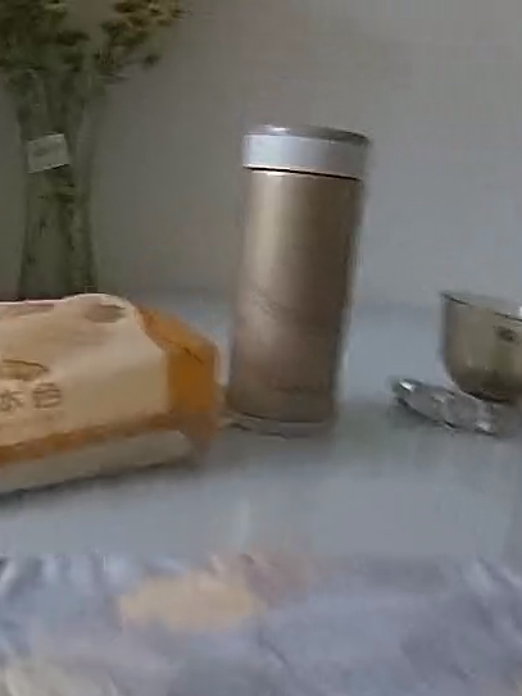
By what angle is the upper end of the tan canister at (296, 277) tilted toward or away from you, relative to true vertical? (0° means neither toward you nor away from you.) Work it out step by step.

Ends: upper (318, 126); lower (274, 431)
Axis, lower to upper (right, down, forward): (0.12, -0.97, -0.20)
Up: (0.10, -0.97, -0.22)
Result: 1 degree away.

